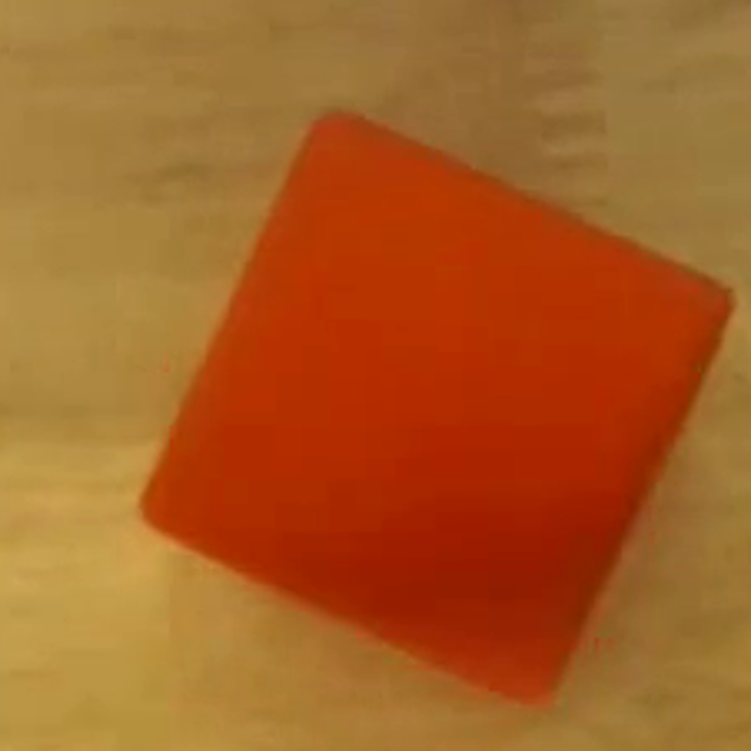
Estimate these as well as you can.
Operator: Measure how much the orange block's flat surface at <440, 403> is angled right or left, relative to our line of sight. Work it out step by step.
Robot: Normal (right, down, forward): [-0.05, -0.07, -1.00]
Result: Left by 2°
